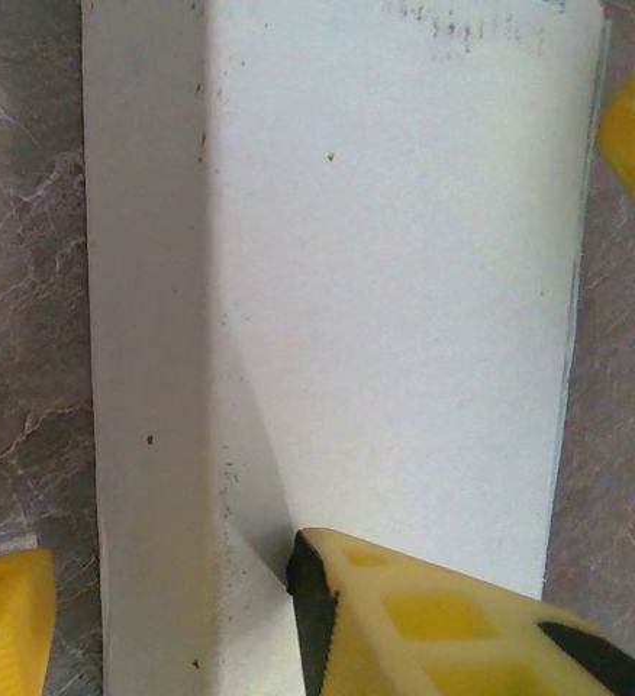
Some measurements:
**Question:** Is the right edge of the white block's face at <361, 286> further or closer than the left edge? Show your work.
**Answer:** Normal (right, down, forward): (0.71, 0.16, -0.68)
Result: further

